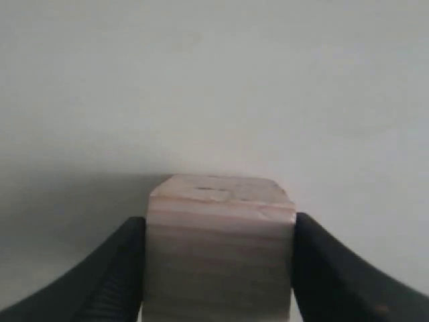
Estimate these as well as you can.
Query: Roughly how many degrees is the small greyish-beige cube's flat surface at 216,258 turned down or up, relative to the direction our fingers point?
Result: Up by 20 degrees
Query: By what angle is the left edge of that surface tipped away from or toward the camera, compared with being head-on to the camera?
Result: Away by 3 degrees
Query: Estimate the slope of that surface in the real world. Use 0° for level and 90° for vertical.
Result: 3 degrees
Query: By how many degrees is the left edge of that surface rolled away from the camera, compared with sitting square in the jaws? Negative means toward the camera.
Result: 5
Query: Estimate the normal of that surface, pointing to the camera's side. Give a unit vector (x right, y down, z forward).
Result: (-0.06, 0.04, -1.00)
